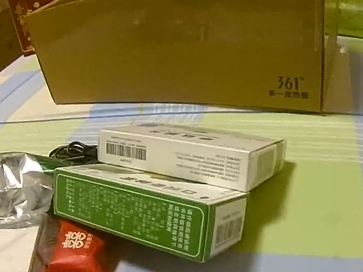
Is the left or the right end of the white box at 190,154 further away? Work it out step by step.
Ends: right 282,170; left 98,141
Axis, left to right (right, down, forward): x=0.87, y=0.12, z=-0.48
Result: left

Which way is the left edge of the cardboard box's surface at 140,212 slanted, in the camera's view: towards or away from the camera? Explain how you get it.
Normal (right, down, forward): x=-0.52, y=-0.08, z=-0.85
Result: away

